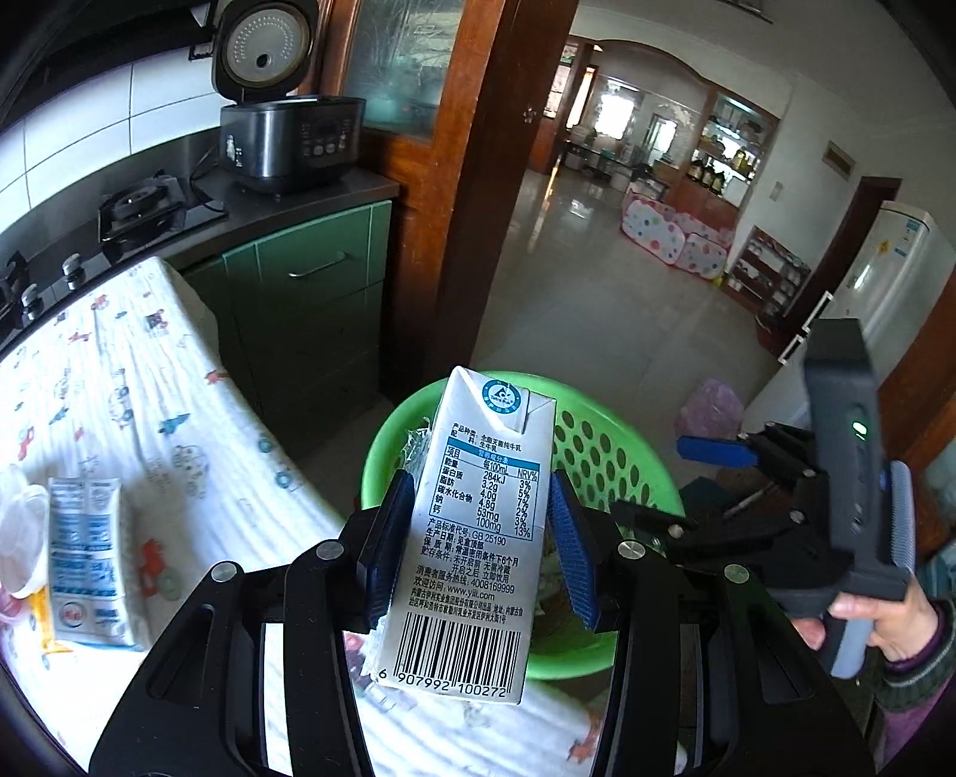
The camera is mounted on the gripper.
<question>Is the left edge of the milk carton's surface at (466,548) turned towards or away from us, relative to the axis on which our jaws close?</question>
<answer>Towards</answer>
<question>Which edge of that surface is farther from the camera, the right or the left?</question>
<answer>Right</answer>
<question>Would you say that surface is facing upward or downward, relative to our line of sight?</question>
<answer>Up</answer>
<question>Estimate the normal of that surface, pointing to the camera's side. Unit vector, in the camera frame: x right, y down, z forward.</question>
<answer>(0.31, -0.56, -0.77)</answer>
